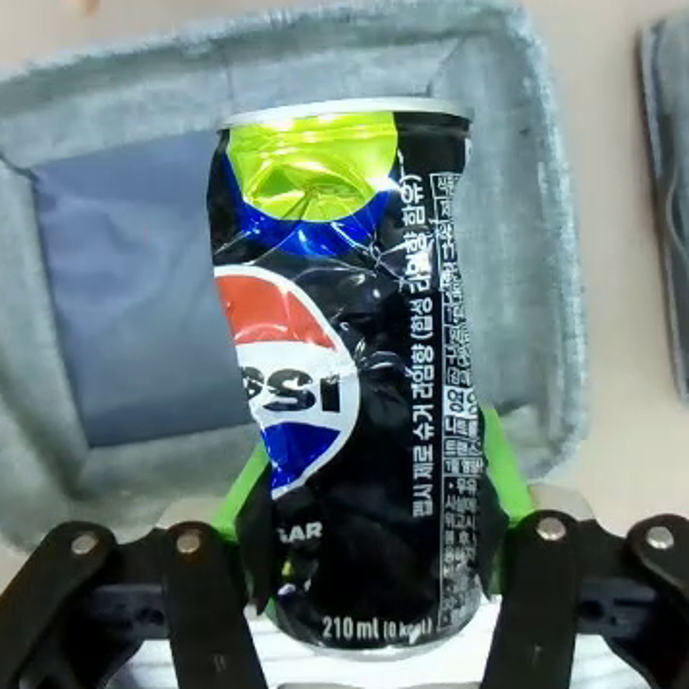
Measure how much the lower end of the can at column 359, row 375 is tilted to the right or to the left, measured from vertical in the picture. 6 degrees right
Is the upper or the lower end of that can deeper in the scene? lower
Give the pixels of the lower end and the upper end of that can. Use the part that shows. column 387, row 649 and column 332, row 101
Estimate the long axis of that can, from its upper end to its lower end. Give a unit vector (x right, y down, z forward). [0.10, 0.97, 0.20]
